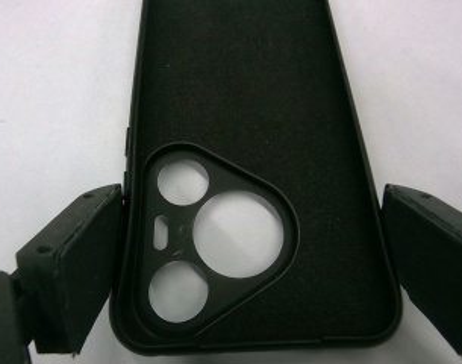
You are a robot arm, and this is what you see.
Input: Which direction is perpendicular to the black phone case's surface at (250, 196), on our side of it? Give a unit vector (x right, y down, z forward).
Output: [0.00, -0.38, -0.93]
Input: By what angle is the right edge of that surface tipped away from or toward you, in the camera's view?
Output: 3° away from me
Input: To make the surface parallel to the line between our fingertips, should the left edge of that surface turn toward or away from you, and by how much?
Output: Turn it 2° toward me
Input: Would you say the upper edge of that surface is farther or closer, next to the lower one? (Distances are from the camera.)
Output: Farther
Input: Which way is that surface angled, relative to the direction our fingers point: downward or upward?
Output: Upward
